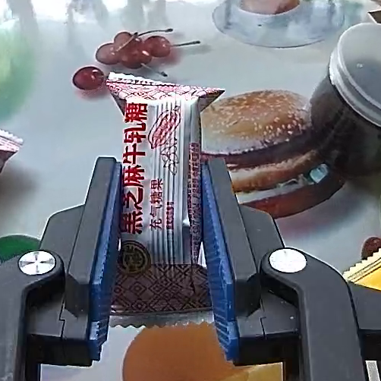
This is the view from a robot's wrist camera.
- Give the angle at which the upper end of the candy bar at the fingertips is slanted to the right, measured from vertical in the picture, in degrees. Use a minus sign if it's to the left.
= 1
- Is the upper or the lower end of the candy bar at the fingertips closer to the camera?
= the lower end
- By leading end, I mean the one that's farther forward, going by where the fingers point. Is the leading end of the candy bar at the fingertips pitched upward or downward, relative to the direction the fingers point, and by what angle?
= 44° upward
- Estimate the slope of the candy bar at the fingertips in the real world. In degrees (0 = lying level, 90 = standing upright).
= 12°
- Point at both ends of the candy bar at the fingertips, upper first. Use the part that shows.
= x=165, y=74 and x=161, y=324
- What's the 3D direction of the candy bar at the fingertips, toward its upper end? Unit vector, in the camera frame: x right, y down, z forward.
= (-0.01, -0.97, 0.25)
